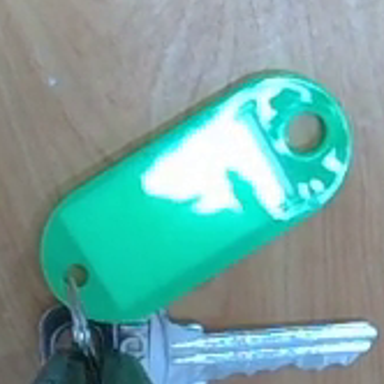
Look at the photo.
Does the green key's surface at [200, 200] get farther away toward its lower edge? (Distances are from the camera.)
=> Yes
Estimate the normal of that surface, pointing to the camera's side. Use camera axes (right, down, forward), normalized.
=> (0.19, 0.23, -0.95)
